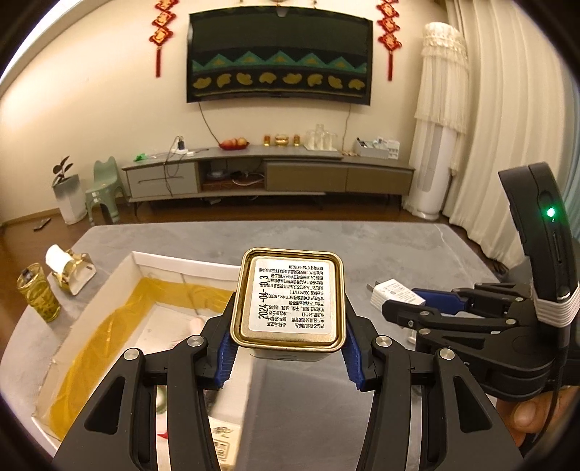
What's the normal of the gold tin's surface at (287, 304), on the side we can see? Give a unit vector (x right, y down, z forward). x=0.04, y=-0.58, z=-0.81
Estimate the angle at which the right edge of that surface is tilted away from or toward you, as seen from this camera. away from me by 2°
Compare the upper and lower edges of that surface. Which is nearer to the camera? the lower edge
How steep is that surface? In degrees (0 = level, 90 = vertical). 22°
